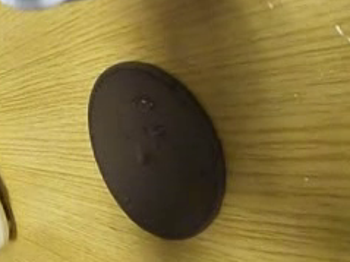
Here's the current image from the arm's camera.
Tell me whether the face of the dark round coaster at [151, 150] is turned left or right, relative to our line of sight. left
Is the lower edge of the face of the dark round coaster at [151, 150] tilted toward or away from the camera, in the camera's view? away
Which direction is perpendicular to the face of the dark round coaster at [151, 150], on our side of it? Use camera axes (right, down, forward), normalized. [-0.68, 0.25, -0.69]
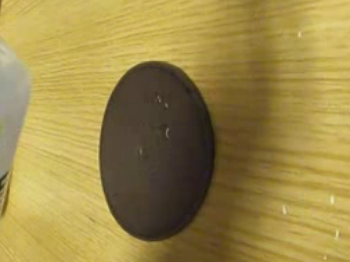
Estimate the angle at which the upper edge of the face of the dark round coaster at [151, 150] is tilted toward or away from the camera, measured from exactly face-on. away by 4°
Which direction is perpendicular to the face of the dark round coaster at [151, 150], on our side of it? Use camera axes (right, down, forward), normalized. [-0.77, -0.05, -0.64]
